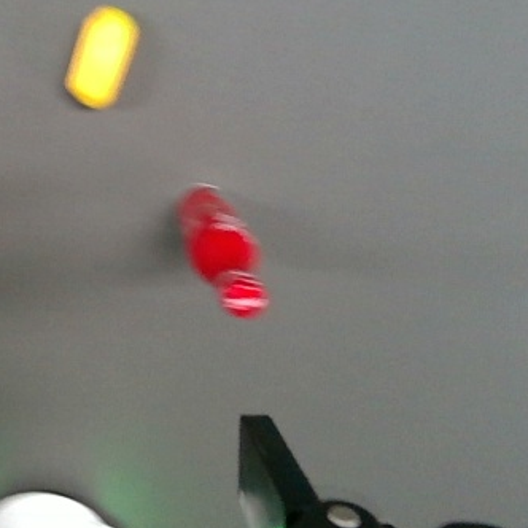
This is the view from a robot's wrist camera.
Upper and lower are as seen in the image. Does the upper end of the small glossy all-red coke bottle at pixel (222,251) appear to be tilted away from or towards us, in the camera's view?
Away.
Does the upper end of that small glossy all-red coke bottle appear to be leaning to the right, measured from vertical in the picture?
No.
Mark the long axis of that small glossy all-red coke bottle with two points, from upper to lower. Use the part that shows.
(191,188) and (253,317)
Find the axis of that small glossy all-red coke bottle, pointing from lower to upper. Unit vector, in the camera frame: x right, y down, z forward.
x=-0.29, y=-0.52, z=0.80
